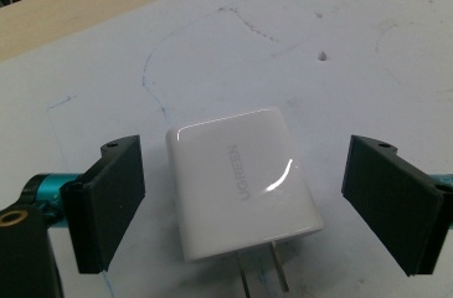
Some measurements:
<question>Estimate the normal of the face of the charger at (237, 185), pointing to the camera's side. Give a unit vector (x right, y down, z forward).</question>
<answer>[0.00, -0.40, -0.92]</answer>
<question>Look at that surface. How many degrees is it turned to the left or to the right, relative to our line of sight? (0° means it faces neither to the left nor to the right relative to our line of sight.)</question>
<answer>Right by 2°.</answer>
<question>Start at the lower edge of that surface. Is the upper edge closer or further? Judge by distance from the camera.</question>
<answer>Further.</answer>
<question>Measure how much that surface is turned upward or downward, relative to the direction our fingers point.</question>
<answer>Up by 41°.</answer>
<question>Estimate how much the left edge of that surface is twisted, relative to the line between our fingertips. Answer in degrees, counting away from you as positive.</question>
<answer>1</answer>
